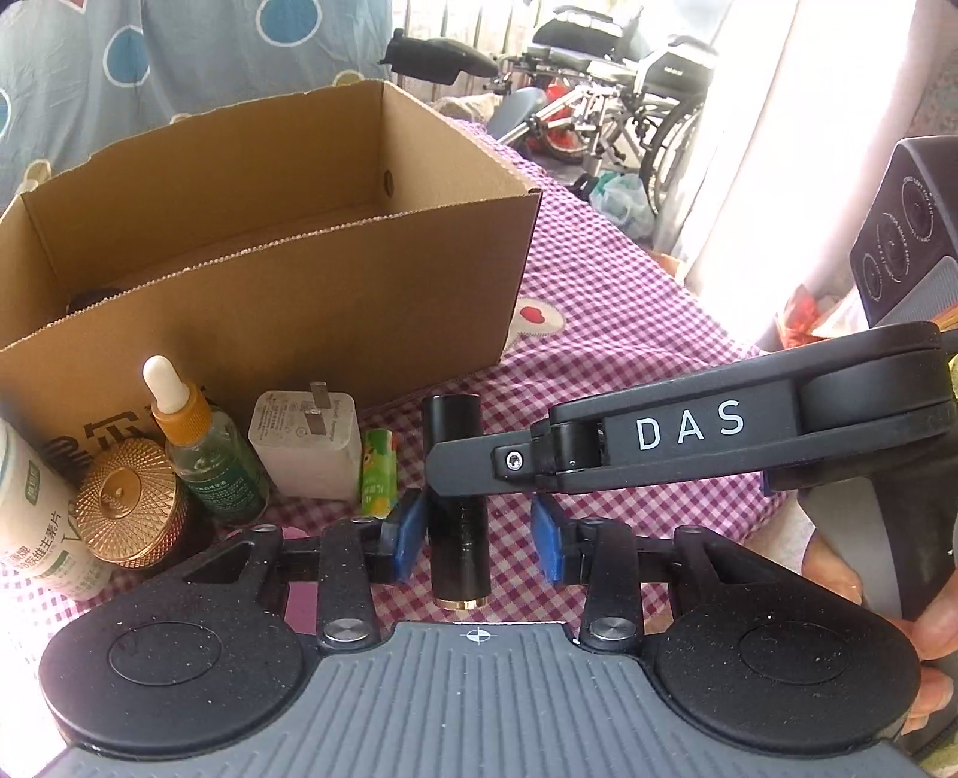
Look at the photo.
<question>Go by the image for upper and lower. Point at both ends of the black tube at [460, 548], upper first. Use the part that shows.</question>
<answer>[456, 486] and [464, 609]</answer>
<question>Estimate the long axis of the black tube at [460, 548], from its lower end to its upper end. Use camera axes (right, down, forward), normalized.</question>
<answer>[-0.06, -0.99, 0.14]</answer>
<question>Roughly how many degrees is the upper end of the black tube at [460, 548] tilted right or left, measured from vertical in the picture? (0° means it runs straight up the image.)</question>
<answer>left by 4°</answer>
